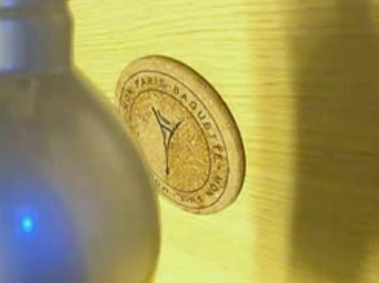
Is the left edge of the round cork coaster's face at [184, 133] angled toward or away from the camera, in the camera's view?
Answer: away from the camera
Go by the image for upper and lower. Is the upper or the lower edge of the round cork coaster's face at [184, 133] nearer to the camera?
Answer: the upper edge
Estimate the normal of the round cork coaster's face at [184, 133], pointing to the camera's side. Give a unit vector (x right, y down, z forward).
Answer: [-0.65, 0.38, -0.66]
